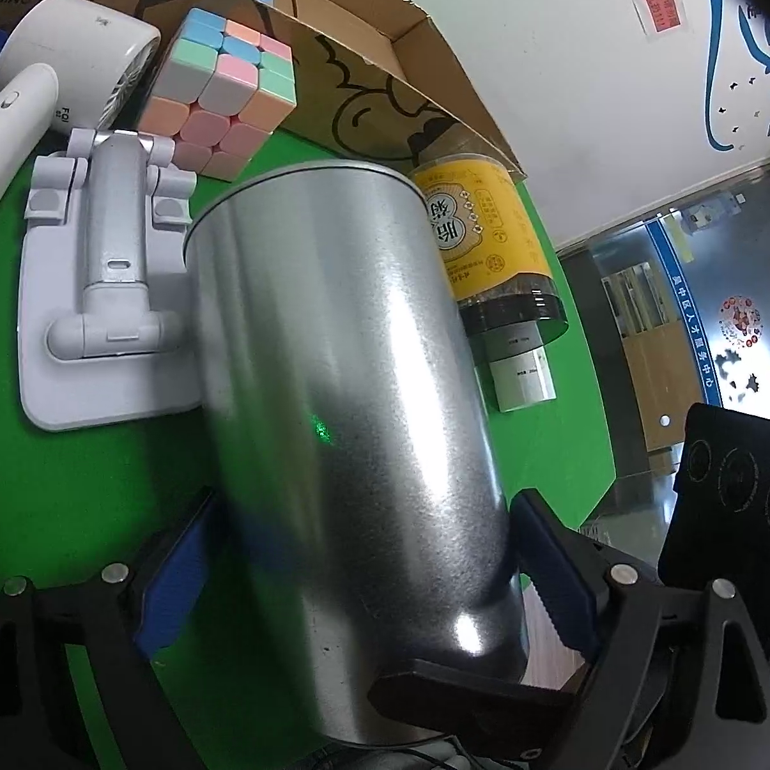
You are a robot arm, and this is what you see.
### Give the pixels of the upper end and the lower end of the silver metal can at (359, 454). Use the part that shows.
(296, 165) and (430, 737)

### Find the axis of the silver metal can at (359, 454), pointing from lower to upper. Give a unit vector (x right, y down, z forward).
x=-0.23, y=-0.97, z=0.10

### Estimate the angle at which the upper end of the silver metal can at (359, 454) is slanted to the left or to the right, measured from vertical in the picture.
13° left

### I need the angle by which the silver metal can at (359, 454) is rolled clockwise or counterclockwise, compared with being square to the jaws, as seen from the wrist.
14° CCW

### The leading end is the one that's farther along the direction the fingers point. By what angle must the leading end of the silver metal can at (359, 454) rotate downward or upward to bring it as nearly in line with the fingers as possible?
turn it 68° down

